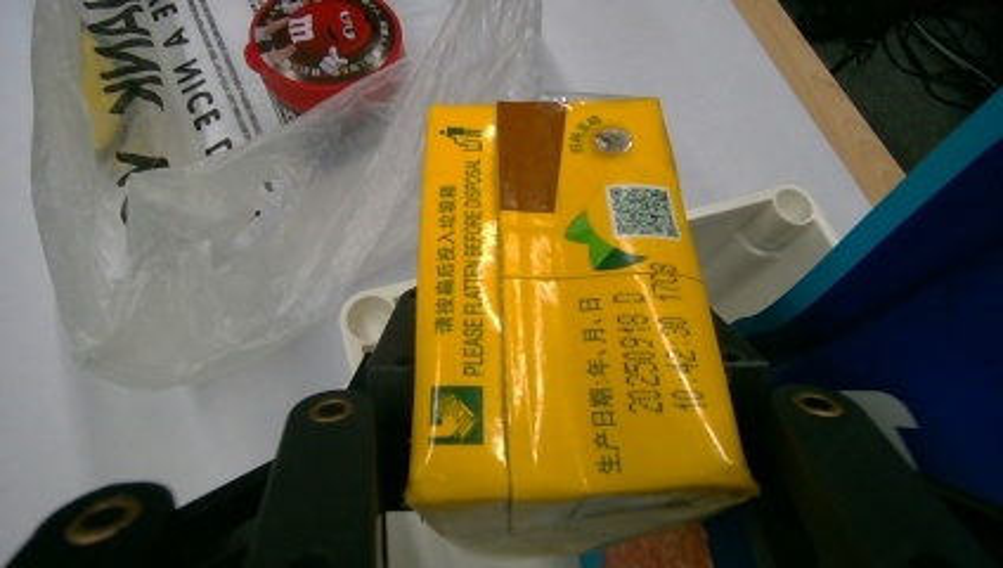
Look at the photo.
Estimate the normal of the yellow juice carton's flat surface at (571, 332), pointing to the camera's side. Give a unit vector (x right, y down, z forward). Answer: [-0.03, -0.42, -0.91]
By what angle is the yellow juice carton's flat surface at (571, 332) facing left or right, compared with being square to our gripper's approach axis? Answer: Left by 3 degrees
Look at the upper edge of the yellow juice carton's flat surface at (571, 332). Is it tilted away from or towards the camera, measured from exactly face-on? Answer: Away from the camera
